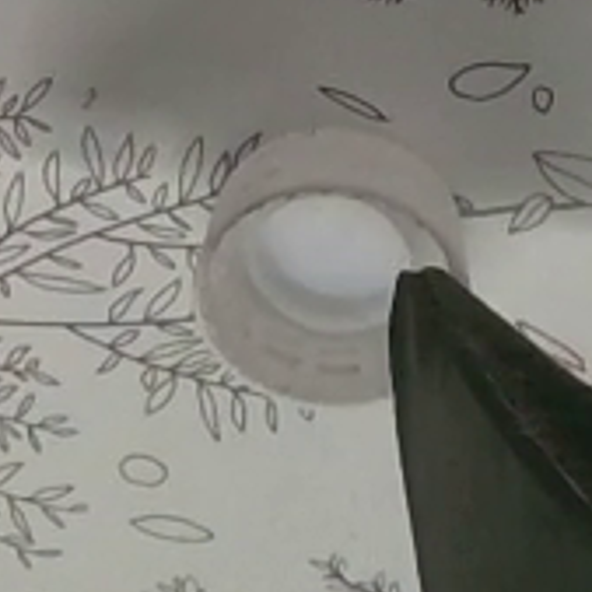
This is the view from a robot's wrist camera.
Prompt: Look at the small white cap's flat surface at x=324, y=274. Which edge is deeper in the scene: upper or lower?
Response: Lower.

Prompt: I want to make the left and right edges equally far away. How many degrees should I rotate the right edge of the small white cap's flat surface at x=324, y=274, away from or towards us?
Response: Turn it away from us by 4 deg.

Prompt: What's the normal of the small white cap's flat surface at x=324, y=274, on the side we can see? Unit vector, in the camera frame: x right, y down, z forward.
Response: x=-0.07, y=0.63, z=-0.77

